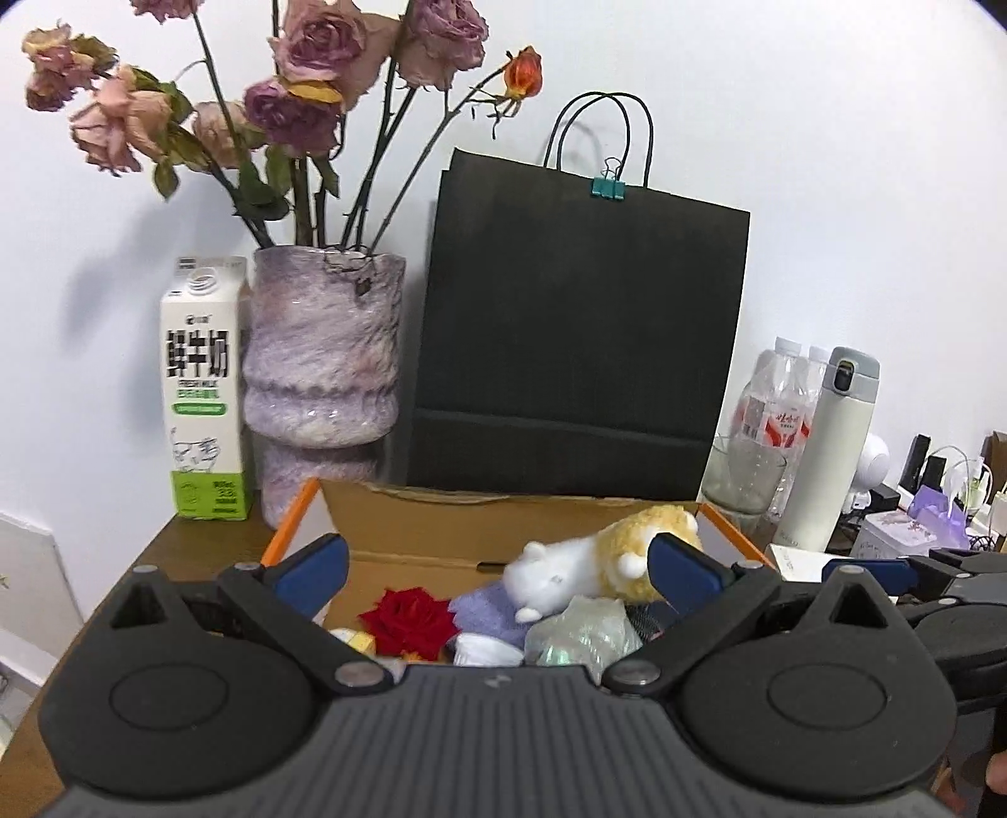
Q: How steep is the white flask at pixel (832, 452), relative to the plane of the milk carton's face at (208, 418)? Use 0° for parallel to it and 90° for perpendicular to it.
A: 1°.
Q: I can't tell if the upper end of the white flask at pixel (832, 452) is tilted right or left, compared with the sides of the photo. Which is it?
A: Right.
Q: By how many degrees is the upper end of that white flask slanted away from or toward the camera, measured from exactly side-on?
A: 13° toward the camera.
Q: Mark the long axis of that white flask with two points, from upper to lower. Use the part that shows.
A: (858, 351) and (796, 551)
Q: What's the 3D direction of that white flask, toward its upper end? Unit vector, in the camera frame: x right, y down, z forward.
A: [0.12, -0.95, -0.28]
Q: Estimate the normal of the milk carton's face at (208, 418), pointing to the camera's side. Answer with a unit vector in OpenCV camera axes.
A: [0.33, 0.28, -0.90]
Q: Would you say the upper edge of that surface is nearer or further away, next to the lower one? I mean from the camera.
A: Nearer.
